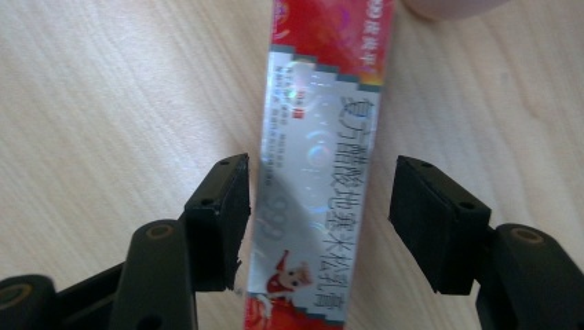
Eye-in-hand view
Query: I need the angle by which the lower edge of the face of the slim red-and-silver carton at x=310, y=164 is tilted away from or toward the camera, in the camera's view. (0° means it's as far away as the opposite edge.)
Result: Away by 10 deg
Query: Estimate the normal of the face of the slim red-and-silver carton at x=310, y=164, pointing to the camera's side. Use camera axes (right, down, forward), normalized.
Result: x=0.04, y=0.18, z=-0.98
